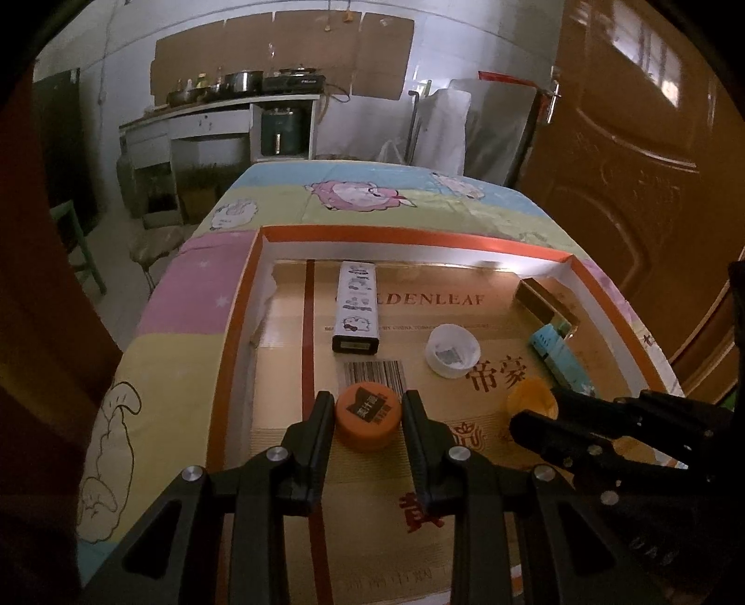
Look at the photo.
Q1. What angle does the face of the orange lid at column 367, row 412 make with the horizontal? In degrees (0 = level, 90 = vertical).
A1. 2°

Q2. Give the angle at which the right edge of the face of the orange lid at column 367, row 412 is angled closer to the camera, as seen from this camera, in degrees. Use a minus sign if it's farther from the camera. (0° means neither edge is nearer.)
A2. -8

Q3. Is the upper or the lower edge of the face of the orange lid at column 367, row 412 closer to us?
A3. lower

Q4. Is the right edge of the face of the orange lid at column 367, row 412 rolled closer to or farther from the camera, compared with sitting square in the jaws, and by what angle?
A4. 7° farther

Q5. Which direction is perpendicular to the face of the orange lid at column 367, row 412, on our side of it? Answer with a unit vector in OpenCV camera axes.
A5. x=0.15, y=-0.71, z=-0.69

